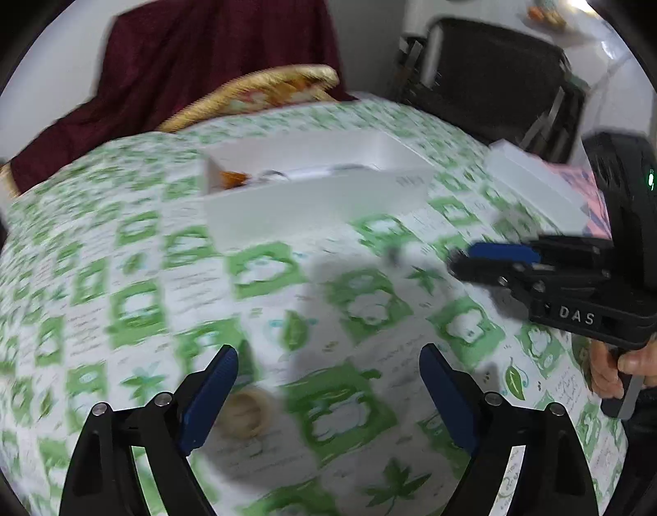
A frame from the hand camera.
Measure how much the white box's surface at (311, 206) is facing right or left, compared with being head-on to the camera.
right by 24 deg
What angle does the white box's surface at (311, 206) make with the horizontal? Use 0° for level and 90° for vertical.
88 deg
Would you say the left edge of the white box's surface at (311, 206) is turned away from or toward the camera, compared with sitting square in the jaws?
toward
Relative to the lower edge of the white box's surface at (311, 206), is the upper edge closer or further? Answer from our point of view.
closer
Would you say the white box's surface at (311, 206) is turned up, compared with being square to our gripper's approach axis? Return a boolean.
false
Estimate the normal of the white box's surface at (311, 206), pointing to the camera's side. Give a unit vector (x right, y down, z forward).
(0.39, 0.67, -0.63)
